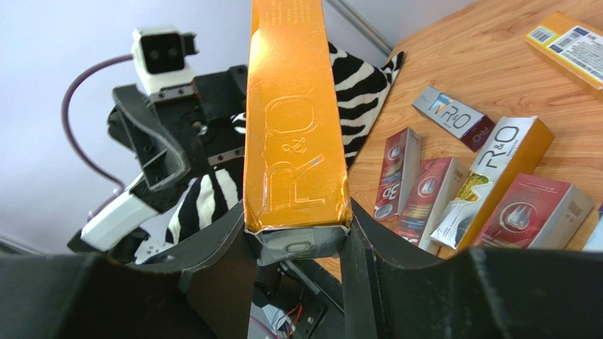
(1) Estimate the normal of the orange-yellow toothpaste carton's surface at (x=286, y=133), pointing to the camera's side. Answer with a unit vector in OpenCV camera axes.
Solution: [-0.04, -0.45, -0.89]
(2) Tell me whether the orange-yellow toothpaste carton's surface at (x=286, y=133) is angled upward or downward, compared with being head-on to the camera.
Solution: Upward.
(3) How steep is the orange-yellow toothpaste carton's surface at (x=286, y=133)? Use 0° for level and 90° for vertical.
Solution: 56°.
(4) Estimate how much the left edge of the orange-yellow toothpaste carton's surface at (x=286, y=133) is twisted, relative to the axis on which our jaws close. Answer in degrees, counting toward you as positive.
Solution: -2
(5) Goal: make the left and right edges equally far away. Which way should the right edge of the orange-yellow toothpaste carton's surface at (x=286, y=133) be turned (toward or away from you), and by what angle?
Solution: Turn it 6° away from me.
